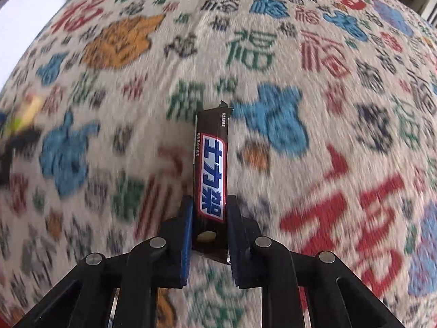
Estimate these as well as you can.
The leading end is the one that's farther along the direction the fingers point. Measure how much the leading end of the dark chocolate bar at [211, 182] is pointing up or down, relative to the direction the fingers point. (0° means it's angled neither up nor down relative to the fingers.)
Up by 53 degrees.
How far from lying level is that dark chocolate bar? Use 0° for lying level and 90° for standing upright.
3 degrees.
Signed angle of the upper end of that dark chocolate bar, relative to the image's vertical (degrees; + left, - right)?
-3
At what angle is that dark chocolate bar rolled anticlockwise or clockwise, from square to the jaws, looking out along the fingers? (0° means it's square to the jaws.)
Clockwise by 4 degrees.
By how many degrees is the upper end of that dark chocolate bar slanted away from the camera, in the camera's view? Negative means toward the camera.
15
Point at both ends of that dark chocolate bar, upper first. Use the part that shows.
[214, 101] and [207, 262]
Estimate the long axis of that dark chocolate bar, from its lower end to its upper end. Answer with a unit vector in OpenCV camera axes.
x=0.03, y=-0.95, z=0.31
